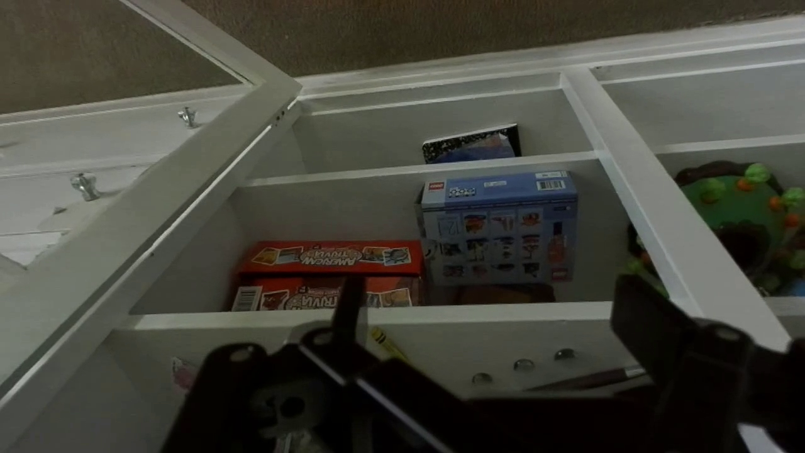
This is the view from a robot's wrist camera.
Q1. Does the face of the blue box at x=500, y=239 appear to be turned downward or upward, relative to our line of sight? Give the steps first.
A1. Normal (right, down, forward): x=-0.13, y=0.53, z=-0.84
Result: downward

